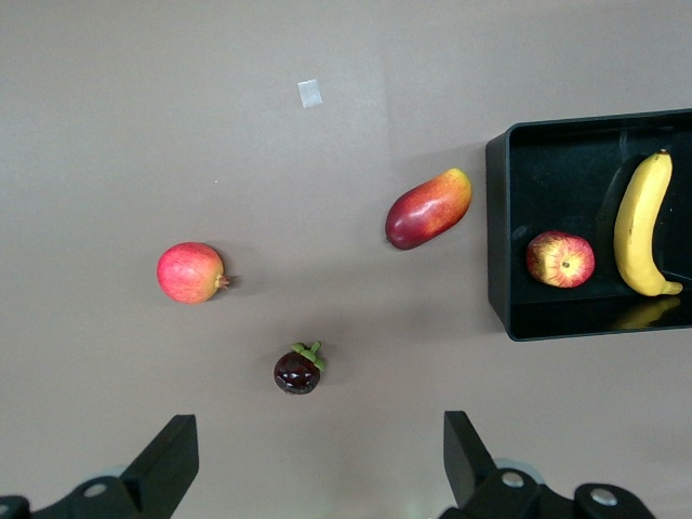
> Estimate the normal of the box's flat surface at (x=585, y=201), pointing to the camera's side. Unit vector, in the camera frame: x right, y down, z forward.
(-0.01, 0.21, -0.98)
